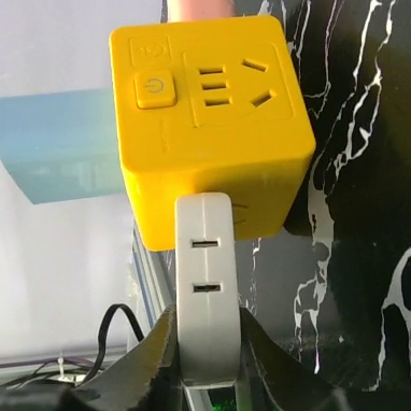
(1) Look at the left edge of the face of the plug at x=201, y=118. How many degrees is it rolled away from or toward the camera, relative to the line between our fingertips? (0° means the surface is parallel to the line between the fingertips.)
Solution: 0 degrees
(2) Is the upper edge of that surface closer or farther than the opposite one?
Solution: farther
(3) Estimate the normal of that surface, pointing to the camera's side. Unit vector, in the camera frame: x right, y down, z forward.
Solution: x=-0.02, y=-0.46, z=-0.89
